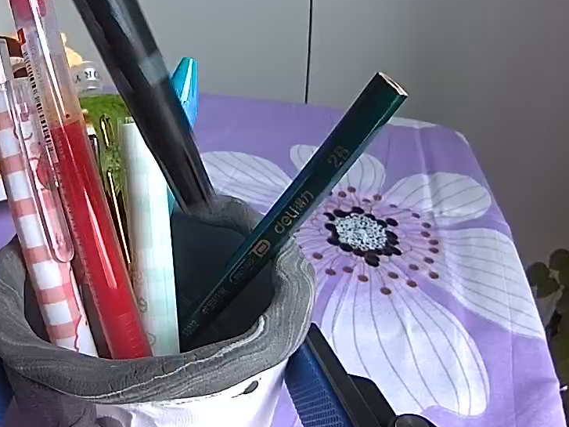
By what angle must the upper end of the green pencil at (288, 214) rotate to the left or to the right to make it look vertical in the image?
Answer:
Turn it to the left by 40 deg
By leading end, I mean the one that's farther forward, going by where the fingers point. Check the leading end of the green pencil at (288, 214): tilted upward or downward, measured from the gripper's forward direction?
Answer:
Downward
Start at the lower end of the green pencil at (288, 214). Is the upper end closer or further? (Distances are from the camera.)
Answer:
Closer
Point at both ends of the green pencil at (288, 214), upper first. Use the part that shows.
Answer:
(392, 80) and (176, 341)
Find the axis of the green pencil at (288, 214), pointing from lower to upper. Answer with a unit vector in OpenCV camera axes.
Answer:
x=0.58, y=-0.69, z=-0.43
